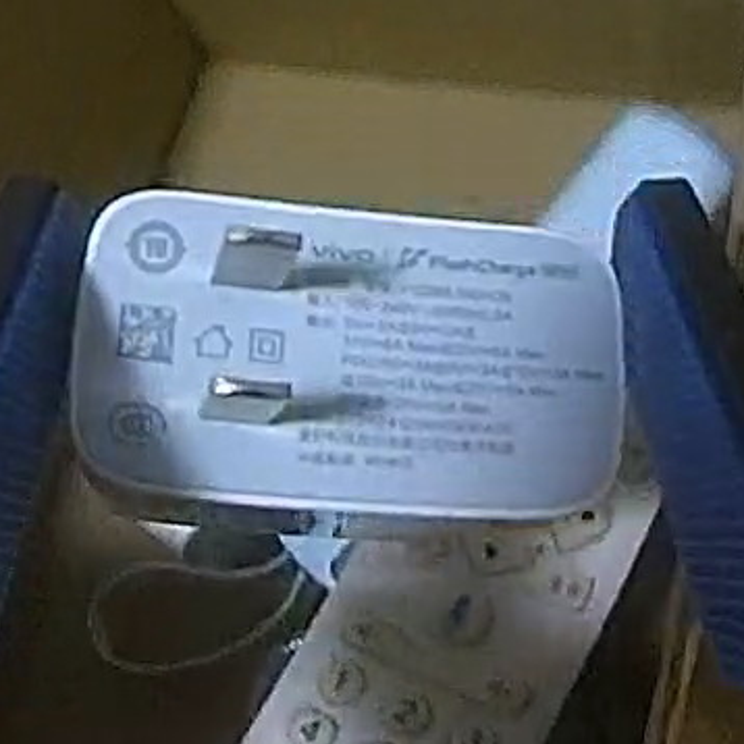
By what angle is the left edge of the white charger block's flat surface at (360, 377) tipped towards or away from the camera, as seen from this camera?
8 degrees towards

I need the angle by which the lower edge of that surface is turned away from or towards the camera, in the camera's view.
3 degrees away

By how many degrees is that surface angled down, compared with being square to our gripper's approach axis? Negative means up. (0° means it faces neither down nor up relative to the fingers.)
-34

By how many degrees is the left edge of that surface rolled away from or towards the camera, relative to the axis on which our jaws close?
7 degrees towards

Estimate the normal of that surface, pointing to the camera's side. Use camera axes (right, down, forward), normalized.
[0.15, 0.05, -0.99]

